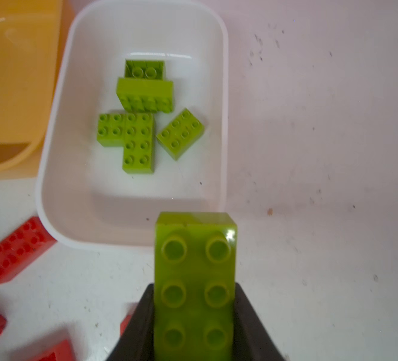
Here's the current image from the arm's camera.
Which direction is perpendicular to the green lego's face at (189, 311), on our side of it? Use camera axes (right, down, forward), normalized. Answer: [0.10, 0.05, -0.99]
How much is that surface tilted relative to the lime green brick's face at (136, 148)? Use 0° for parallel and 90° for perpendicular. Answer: 15 deg
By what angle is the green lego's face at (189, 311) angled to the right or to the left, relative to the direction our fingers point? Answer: To the right by 3 deg
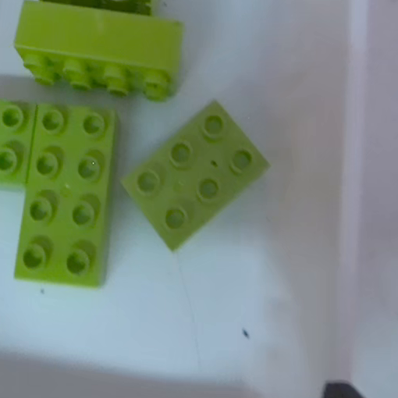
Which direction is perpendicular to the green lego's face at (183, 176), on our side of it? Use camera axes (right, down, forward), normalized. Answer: [0.00, -0.09, -1.00]
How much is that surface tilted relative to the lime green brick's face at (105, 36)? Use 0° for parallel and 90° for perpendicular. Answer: 3 deg
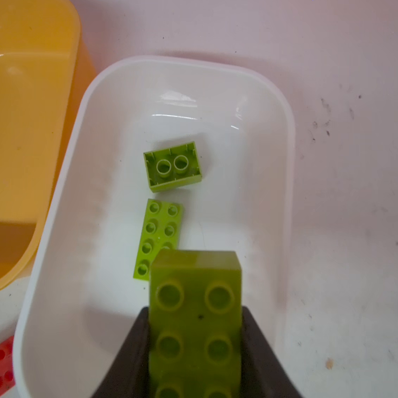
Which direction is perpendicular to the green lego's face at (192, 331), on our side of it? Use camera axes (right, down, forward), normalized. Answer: [0.02, -0.02, -1.00]
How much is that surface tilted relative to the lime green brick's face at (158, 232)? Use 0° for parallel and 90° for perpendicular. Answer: 11 deg
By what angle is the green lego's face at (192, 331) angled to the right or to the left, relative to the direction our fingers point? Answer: To the left by 2 deg
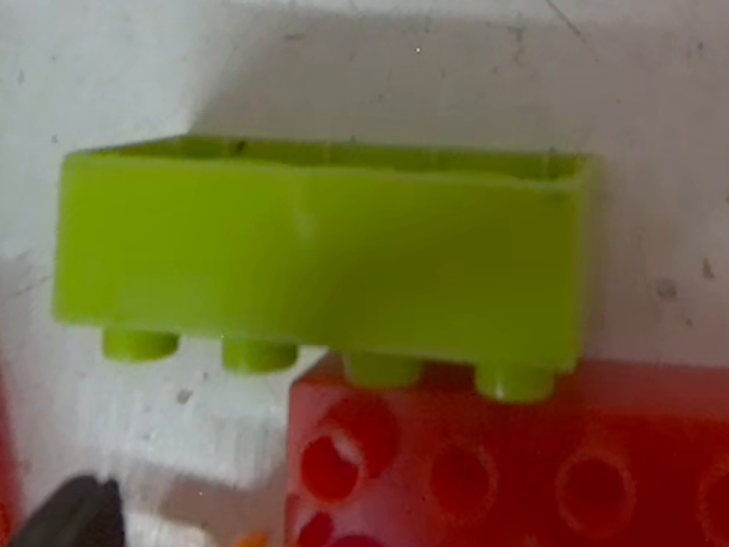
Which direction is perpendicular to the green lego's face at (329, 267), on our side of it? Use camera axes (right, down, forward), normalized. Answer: [-0.32, 0.23, -0.92]
